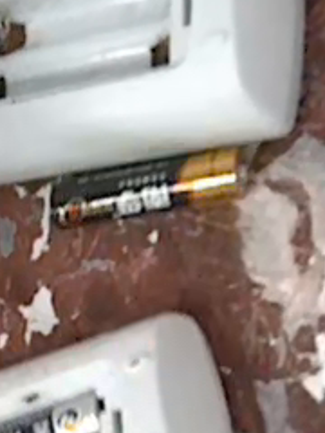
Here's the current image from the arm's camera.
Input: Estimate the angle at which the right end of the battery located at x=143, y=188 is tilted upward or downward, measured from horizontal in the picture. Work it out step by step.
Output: Ends: right x=248, y=169; left x=43, y=207
Result: 10° up
